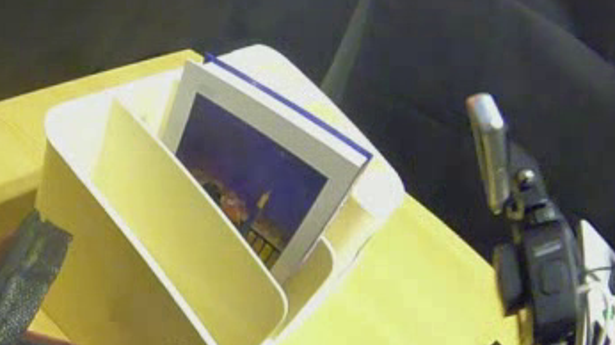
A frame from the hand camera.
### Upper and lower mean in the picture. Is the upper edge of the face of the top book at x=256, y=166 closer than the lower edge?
Yep

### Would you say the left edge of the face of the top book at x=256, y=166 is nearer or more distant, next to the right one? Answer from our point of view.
More distant

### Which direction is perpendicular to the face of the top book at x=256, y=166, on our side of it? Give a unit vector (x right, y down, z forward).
(-0.47, 0.28, -0.84)

